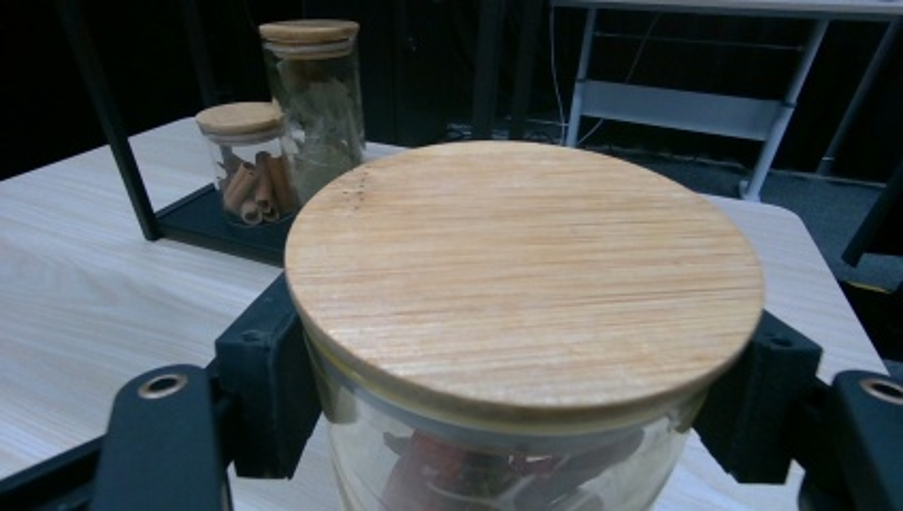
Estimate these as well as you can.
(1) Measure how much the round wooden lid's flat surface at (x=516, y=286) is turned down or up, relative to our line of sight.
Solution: 49 degrees up
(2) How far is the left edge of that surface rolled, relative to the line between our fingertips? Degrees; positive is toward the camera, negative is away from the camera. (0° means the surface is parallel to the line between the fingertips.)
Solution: 1
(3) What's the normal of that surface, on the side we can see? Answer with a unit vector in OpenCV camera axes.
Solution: (0.03, -0.79, -0.61)
